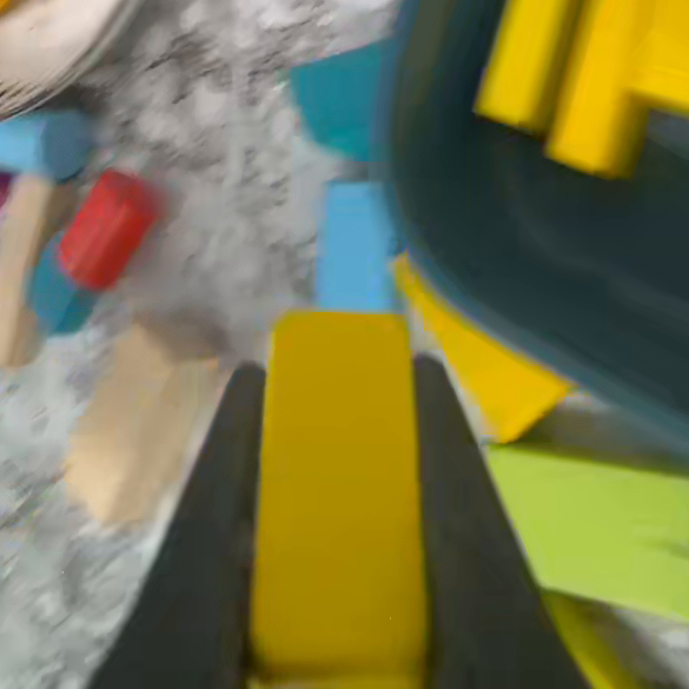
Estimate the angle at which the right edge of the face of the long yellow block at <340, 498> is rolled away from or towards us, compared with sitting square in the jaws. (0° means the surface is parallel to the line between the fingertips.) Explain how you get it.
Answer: Normal (right, down, forward): (0.06, -0.50, -0.86)
Line between the fingertips: (1.00, 0.01, 0.01)
Result: 3 deg away from us
